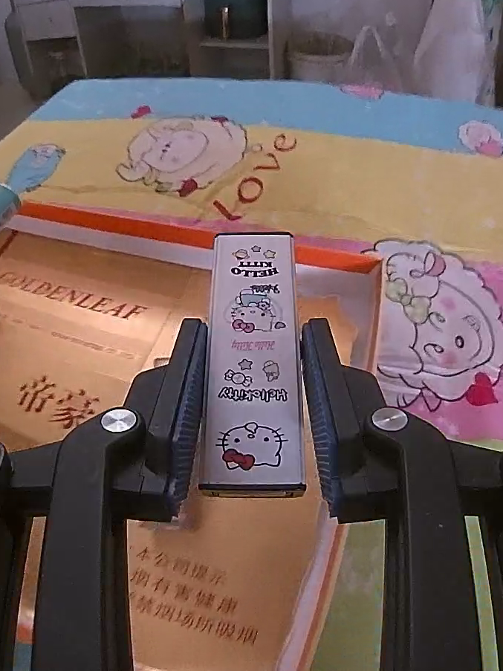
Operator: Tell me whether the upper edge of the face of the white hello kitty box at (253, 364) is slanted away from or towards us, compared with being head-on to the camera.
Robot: Away
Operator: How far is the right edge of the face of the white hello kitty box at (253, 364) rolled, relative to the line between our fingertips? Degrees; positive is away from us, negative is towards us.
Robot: -1
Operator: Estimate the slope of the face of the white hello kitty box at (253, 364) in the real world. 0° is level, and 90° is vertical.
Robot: 5 deg
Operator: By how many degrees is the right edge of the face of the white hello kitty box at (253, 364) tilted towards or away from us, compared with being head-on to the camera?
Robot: 2 deg towards
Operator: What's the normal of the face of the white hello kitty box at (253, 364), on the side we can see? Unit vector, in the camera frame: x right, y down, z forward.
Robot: x=-0.03, y=-0.49, z=-0.87
